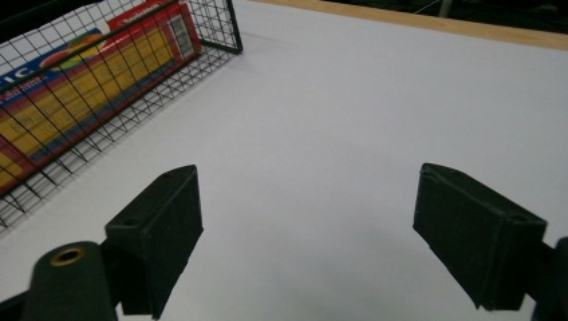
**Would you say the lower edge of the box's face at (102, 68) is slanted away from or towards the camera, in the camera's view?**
Away from the camera

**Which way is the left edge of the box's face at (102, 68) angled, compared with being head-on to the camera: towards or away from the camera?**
Towards the camera

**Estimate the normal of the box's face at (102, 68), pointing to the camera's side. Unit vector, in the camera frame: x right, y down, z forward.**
[0.77, 0.43, -0.47]

